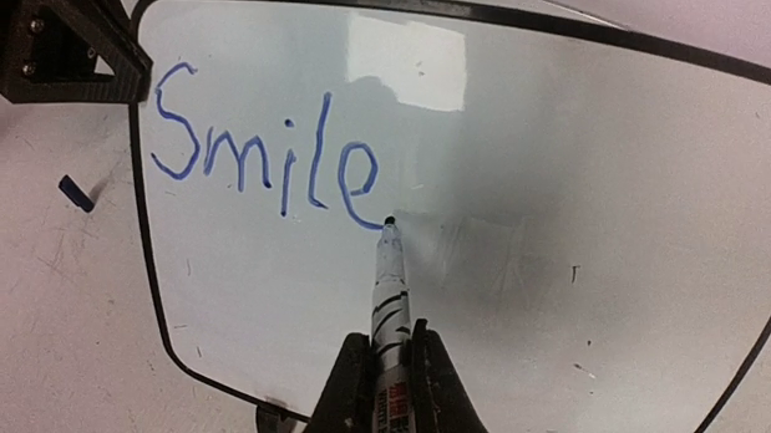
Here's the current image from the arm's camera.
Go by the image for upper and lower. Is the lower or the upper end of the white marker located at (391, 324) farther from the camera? The upper end
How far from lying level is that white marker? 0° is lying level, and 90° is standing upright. 37°
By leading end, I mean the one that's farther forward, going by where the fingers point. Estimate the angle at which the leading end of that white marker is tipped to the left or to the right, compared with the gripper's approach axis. 1° to the left
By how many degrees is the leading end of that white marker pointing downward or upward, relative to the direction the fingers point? 14° downward
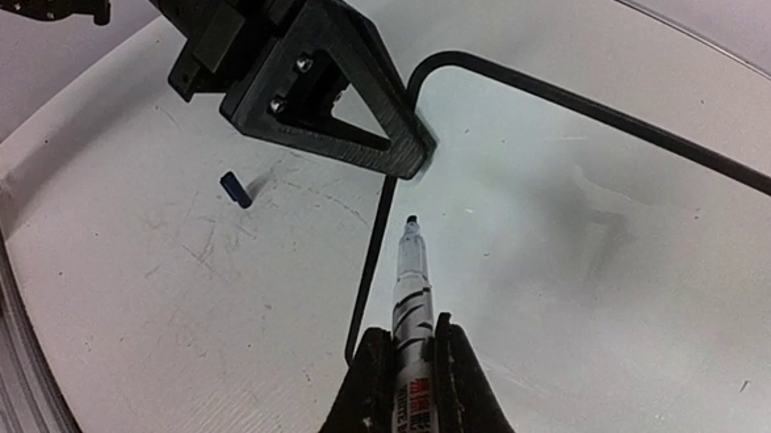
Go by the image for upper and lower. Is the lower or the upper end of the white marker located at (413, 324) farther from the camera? The upper end
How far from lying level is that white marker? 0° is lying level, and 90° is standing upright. 30°
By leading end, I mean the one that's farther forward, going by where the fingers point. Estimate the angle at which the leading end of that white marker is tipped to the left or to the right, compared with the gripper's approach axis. 0°
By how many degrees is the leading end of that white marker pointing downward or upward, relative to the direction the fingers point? 7° downward
